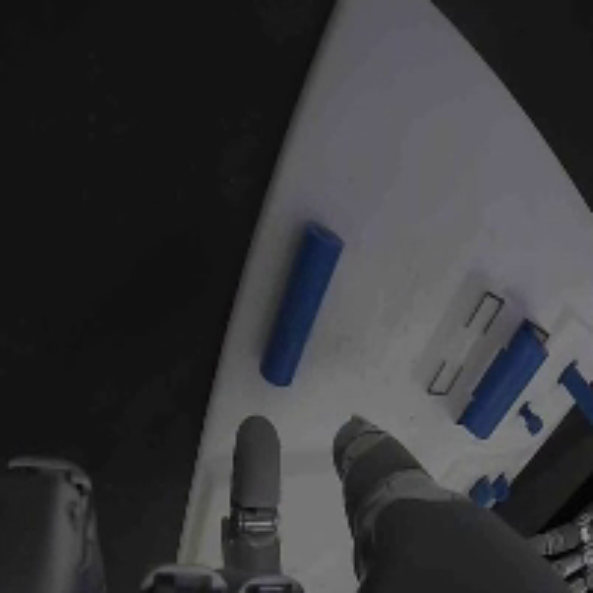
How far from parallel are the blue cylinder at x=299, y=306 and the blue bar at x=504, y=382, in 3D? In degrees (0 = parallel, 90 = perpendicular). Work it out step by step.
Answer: Ends: lower x=273, y=383; upper x=327, y=228
Axis, upper to lower (right, down, forward): [-0.36, 0.86, 0.36]
Other ends: upper x=540, y=331; lower x=469, y=431
Other axis, lower to upper: [0.38, -0.83, -0.41]
Result: 3°
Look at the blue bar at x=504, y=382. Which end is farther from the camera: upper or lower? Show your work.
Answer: Ends: upper x=540, y=331; lower x=469, y=431
Axis, lower to upper (right, down, forward): [0.38, -0.83, -0.41]
Result: the lower end
